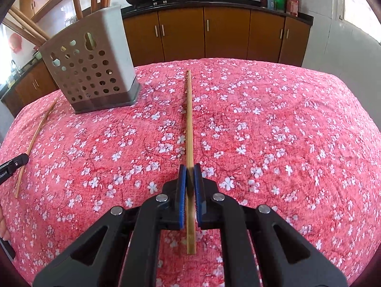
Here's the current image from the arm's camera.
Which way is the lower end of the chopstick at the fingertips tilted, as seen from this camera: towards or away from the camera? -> towards
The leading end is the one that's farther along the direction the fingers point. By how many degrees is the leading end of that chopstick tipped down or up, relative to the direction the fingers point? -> 36° up
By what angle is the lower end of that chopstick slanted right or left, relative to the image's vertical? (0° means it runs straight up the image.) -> 0°
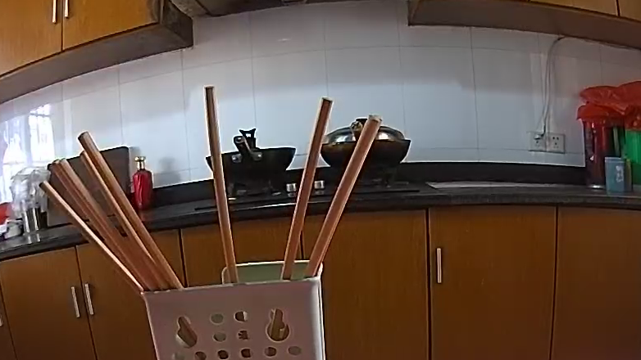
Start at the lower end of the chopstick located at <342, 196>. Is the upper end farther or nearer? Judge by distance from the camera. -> nearer
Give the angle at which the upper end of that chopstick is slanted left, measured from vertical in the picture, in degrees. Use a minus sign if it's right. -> -23
